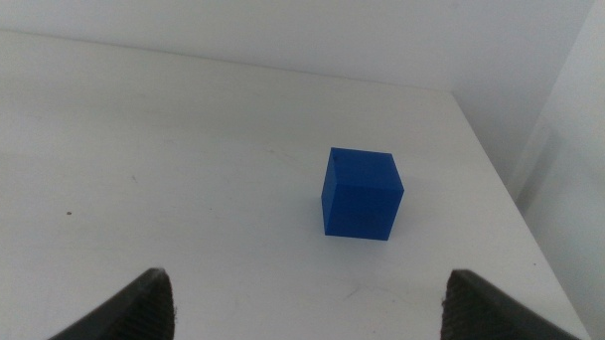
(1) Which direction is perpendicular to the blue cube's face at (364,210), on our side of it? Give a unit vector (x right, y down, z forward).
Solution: [0.01, 0.61, -0.79]
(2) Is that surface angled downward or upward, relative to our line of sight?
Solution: downward
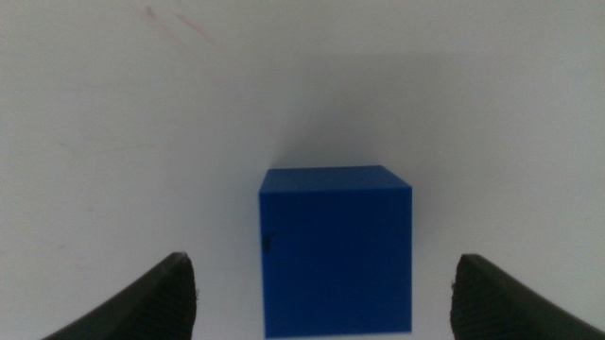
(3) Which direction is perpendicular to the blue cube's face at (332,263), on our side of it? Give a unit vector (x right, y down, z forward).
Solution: [-0.01, 0.14, -0.99]
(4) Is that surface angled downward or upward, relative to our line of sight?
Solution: downward
